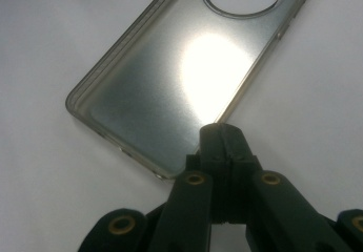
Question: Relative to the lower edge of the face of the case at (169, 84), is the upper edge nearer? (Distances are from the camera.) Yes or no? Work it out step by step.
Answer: Normal (right, down, forward): x=-0.17, y=-0.36, z=-0.92
Result: No.

